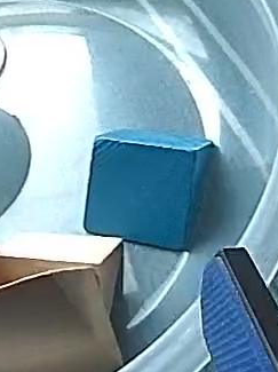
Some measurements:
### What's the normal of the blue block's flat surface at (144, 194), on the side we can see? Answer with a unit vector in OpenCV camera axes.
[-0.26, 0.10, -0.96]

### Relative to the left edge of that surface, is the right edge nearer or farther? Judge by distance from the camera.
Nearer.

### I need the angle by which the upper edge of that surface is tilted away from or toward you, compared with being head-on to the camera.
Toward me by 7°.

